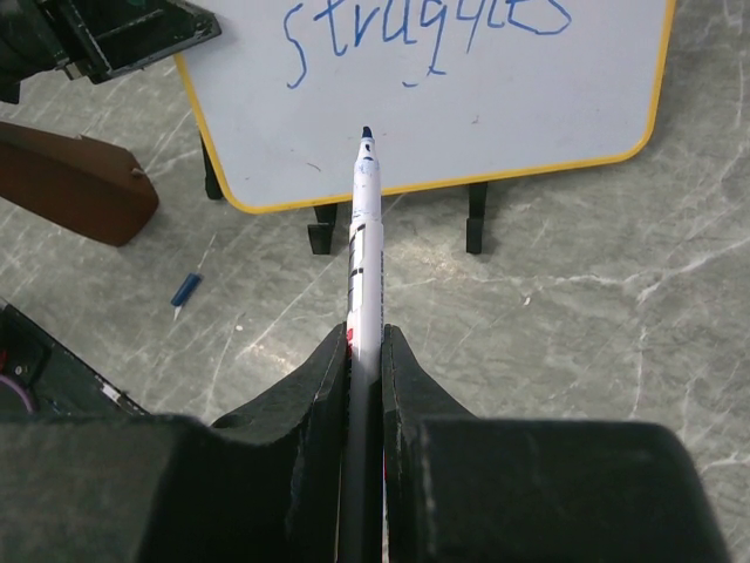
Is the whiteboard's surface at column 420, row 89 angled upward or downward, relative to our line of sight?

down

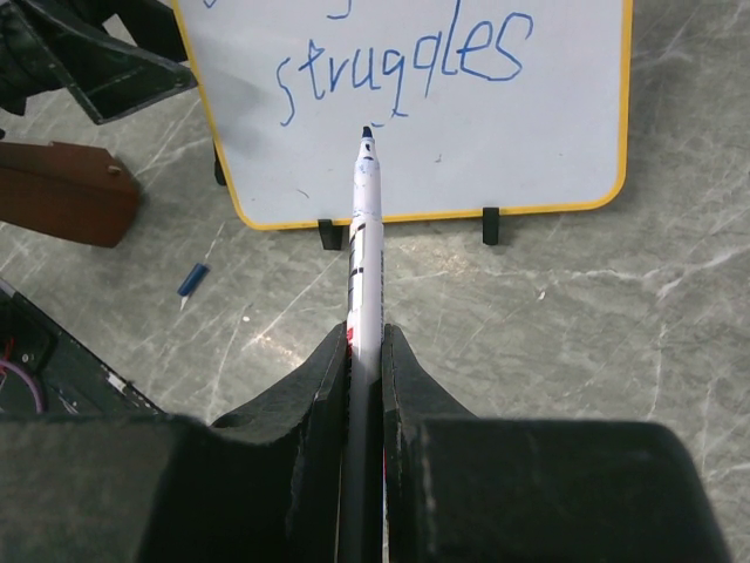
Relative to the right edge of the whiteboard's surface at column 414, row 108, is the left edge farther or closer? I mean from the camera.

farther

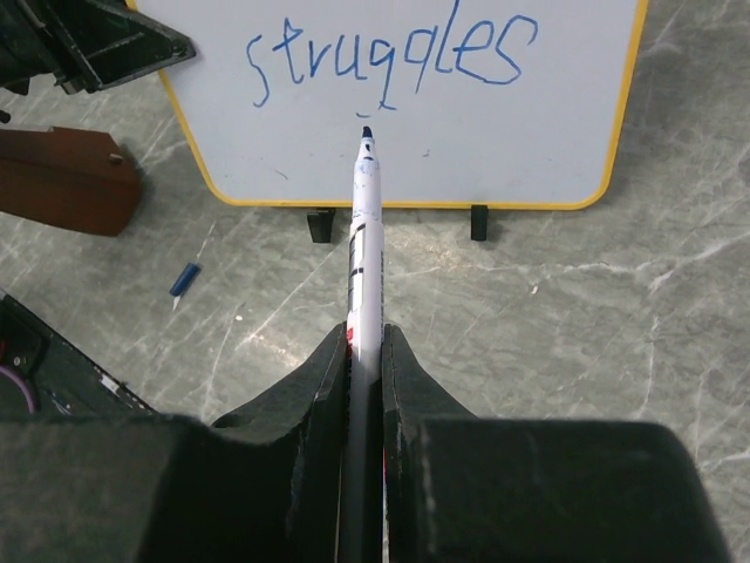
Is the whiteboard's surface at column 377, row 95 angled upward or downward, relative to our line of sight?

down

